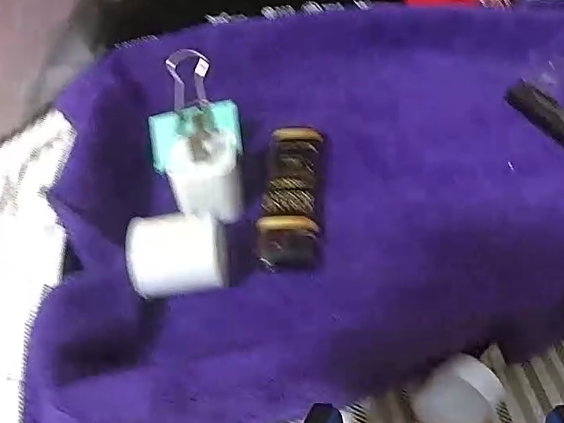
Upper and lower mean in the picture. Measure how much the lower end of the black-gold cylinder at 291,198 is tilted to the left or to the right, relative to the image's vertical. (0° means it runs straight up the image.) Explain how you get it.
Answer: Ends: lower 287,270; upper 298,126
Result: Left by 4 deg.
